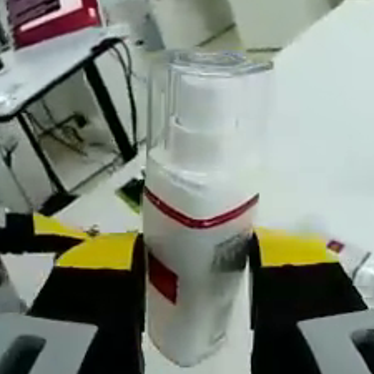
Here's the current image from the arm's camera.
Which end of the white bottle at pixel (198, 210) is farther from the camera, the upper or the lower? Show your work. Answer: Ends: upper (210, 51); lower (185, 365)
Axis, lower to upper (right, down, forward): [0.05, -0.86, -0.50]
Result: lower
